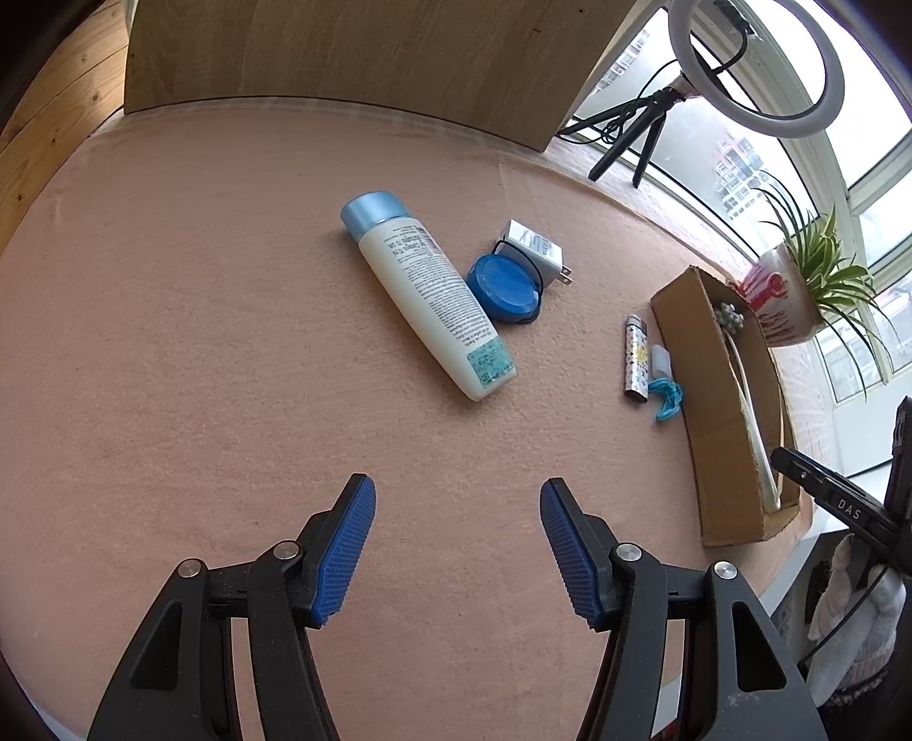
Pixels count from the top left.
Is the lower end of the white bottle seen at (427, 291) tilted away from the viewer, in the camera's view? no
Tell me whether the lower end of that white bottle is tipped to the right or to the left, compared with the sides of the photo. right
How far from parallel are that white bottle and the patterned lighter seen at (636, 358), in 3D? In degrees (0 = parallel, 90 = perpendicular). 58 degrees
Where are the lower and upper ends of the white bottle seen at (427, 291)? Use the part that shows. (495, 389) and (358, 195)
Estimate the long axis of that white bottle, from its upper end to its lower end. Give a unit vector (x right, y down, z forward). (0.56, 0.83, -0.07)
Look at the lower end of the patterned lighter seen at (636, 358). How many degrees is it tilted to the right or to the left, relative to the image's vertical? 0 degrees
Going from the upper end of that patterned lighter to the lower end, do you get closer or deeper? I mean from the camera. closer
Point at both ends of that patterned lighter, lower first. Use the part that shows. (635, 401) and (636, 314)
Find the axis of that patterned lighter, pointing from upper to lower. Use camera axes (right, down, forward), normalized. (-0.30, 0.81, -0.51)
